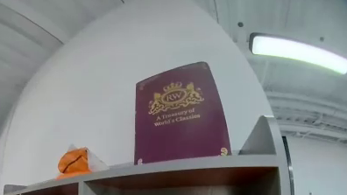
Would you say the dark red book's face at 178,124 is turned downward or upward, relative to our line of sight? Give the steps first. Normal (right, down, forward): x=-0.31, y=-0.66, z=-0.69
Result: upward
